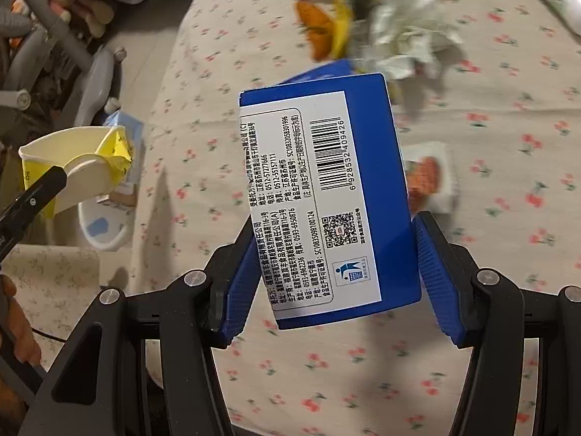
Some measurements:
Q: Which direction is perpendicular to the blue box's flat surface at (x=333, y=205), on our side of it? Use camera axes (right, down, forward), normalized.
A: [-0.05, 0.08, -1.00]
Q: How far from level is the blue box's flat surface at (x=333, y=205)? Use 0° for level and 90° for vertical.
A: 28 degrees.
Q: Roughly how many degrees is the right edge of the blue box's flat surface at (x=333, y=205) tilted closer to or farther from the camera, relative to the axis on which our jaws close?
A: 6 degrees farther.
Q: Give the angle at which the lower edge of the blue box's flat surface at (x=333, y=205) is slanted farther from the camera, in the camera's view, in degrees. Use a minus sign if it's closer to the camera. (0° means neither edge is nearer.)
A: 3
